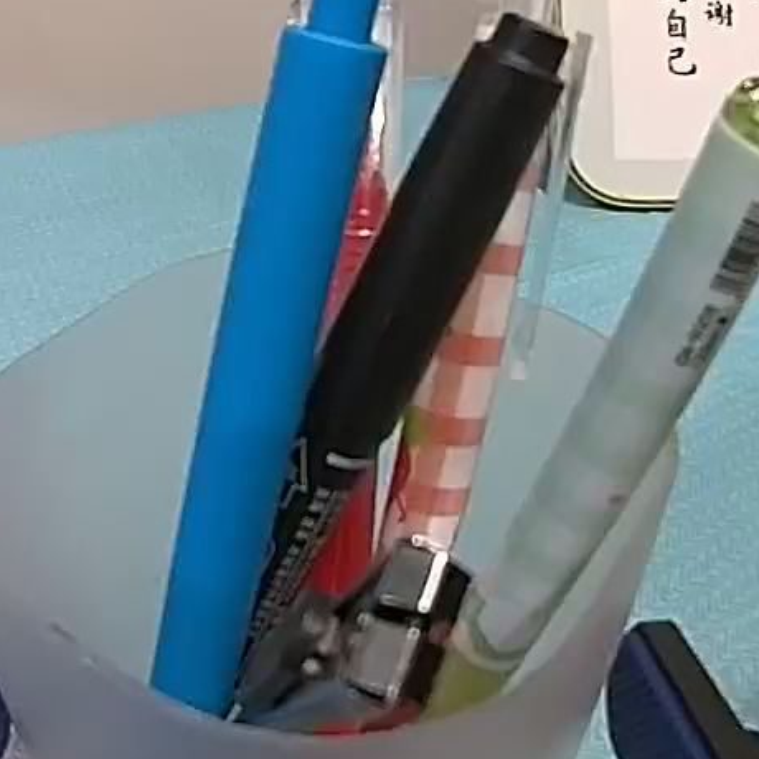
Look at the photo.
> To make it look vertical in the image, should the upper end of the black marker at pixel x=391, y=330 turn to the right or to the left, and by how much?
Turn it 27 deg to the left
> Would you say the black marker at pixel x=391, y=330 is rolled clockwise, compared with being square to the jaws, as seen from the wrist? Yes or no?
Yes
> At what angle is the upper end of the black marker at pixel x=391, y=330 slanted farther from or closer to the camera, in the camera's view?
16 deg closer to the camera
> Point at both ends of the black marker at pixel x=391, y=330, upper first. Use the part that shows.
x=543, y=24 and x=236, y=635
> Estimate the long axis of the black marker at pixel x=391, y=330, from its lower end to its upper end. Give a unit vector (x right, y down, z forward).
(0.43, -0.85, -0.30)
